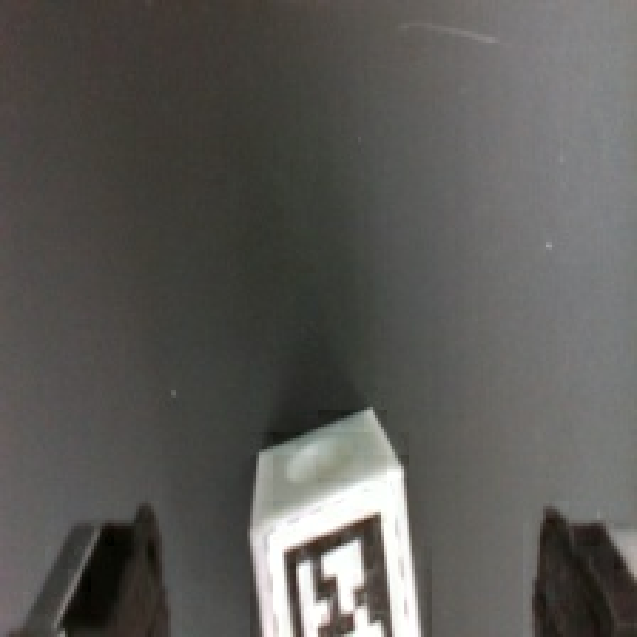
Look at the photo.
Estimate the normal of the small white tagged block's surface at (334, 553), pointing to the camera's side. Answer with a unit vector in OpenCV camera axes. [0.08, 0.08, -0.99]
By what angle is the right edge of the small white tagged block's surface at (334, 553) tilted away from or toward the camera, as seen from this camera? 7° away
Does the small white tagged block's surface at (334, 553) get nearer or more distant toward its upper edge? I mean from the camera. nearer
